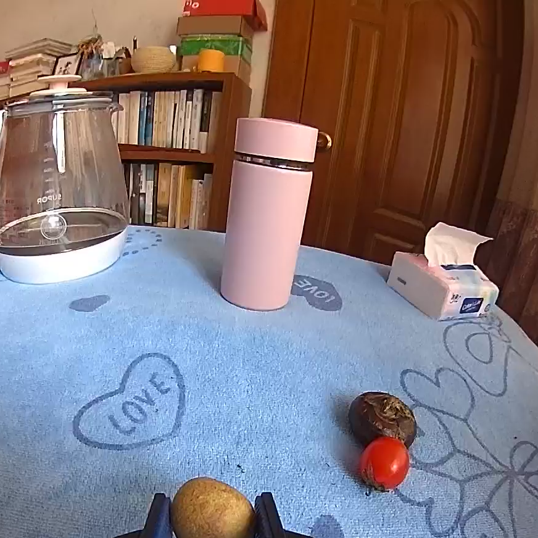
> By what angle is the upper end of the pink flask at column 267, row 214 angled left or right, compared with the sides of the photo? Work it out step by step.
Ends: upper column 277, row 119; lower column 255, row 311
Result: 7° right
